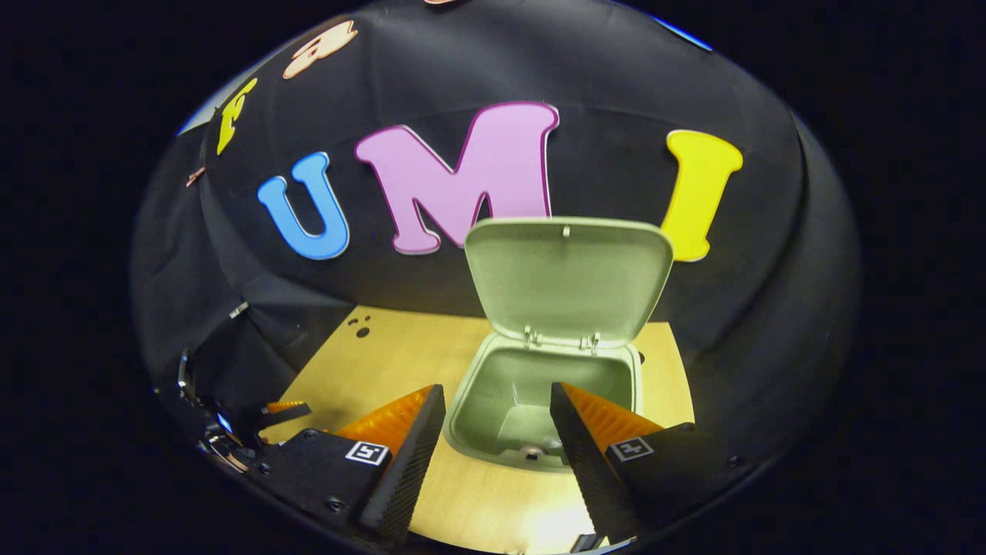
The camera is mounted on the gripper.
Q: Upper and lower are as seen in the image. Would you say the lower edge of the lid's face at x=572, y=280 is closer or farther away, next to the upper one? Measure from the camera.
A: Farther away.
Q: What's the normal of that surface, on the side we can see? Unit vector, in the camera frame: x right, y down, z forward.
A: [-0.30, 0.64, -0.70]
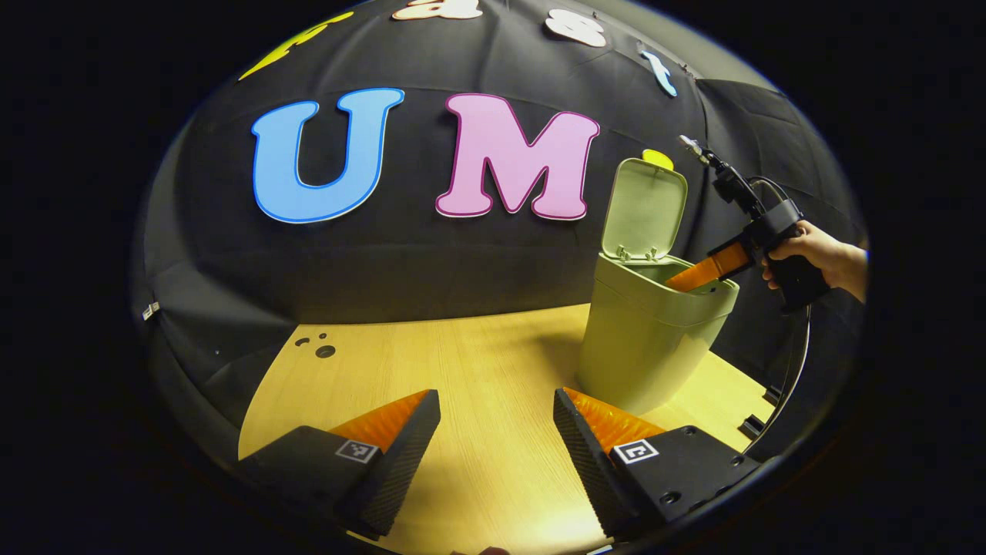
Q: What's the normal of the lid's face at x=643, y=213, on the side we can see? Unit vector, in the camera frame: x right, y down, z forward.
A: [0.17, 0.43, -0.89]
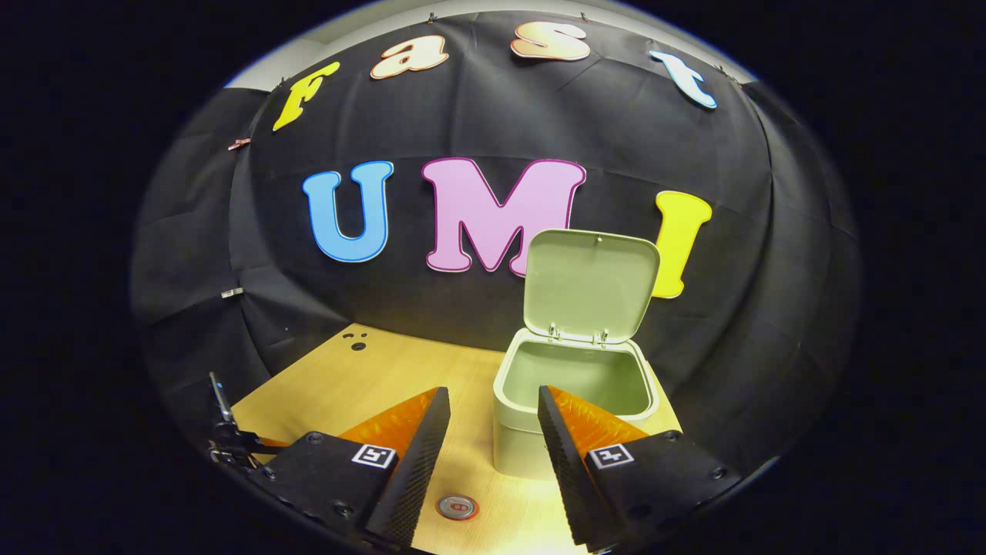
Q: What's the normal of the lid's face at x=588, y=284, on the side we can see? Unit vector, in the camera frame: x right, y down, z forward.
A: [-0.29, 0.37, -0.88]
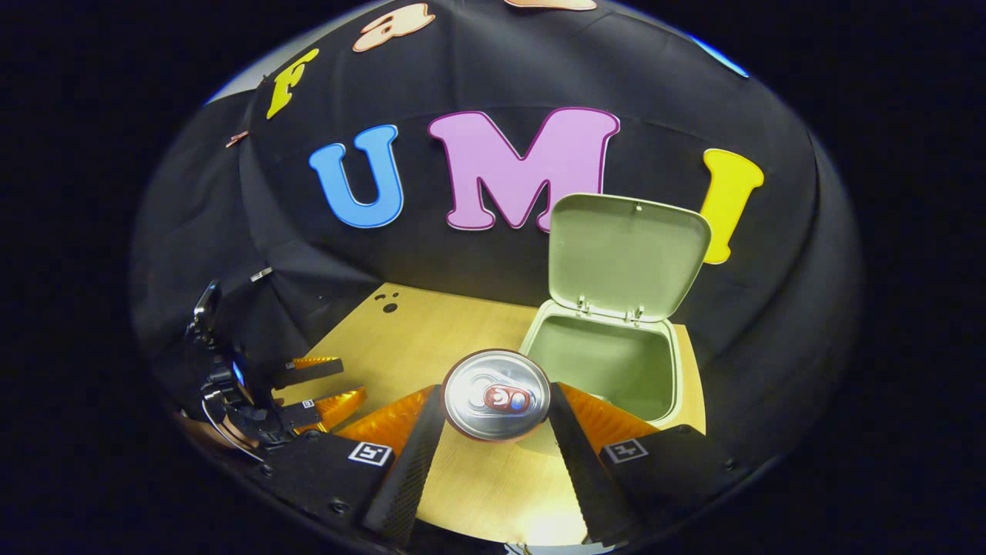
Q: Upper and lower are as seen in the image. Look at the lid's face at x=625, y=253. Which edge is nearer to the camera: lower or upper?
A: Upper.
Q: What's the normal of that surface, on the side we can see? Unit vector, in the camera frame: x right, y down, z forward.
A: [-0.40, 0.60, -0.69]
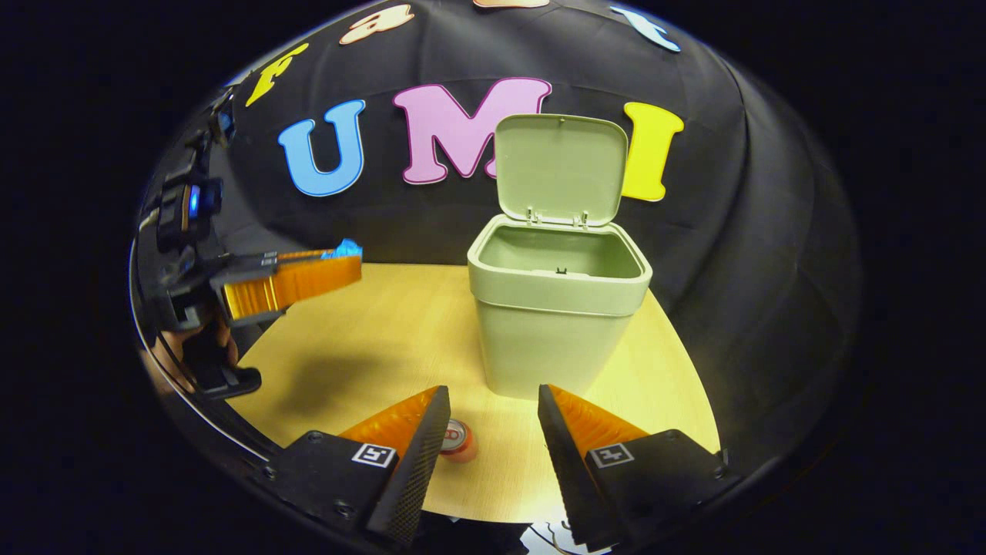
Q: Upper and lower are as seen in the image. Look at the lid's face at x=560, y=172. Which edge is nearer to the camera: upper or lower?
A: Upper.
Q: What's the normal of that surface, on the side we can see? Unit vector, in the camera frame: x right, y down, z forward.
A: [-0.21, 0.61, -0.77]
